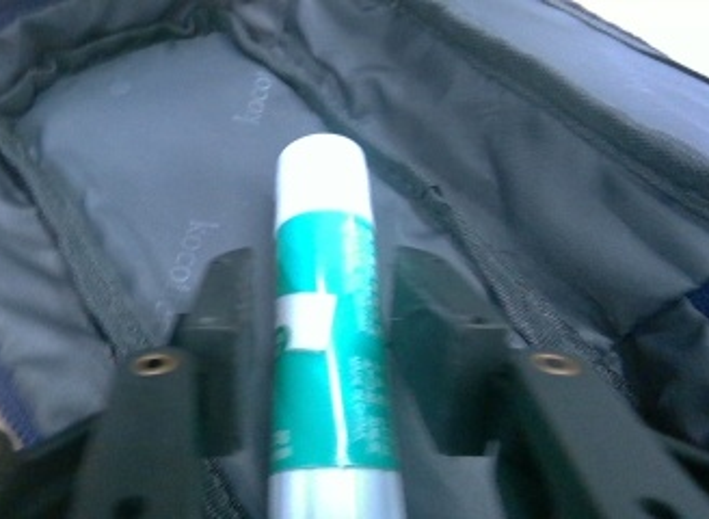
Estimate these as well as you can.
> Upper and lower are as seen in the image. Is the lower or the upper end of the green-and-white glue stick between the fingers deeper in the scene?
Upper
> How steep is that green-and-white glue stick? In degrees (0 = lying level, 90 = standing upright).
3°
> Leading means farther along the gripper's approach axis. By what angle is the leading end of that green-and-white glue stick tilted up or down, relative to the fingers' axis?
41° up
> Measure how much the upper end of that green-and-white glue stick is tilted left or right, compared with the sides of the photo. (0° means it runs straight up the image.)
2° left
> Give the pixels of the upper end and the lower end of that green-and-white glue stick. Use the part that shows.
(319, 134) and (335, 518)
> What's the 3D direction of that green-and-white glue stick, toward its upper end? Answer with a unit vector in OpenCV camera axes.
[-0.07, -0.86, 0.50]
